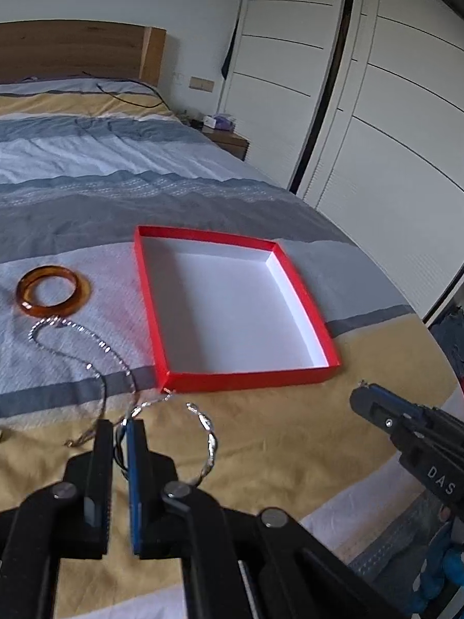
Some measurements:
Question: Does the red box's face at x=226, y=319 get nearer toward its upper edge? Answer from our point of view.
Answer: nope

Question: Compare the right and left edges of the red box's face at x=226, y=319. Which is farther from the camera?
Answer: right

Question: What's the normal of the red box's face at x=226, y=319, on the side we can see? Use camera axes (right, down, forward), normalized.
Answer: [0.38, -0.64, -0.66]

